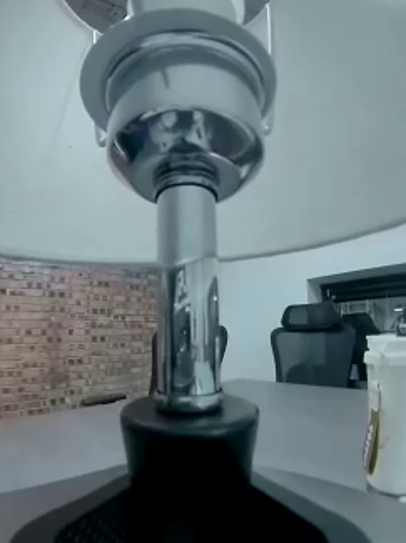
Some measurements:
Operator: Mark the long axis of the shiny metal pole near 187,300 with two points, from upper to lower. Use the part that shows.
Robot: 184,184 and 190,412
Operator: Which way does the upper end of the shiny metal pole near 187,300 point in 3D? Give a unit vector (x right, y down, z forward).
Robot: (-0.03, -0.97, 0.23)
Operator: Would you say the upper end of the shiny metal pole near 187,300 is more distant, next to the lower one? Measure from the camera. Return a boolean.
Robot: true
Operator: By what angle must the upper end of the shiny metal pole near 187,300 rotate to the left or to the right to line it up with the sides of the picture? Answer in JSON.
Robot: {"turn": "right", "degrees": 1}
